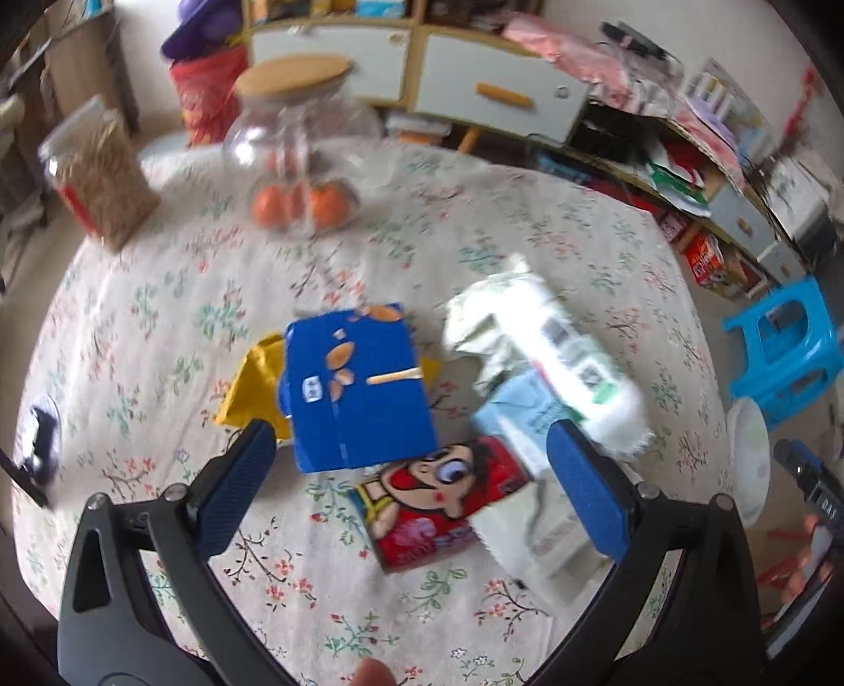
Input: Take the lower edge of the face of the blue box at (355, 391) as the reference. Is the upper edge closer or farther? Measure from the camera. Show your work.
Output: Normal (right, down, forward): [0.15, -0.49, -0.86]
Result: farther
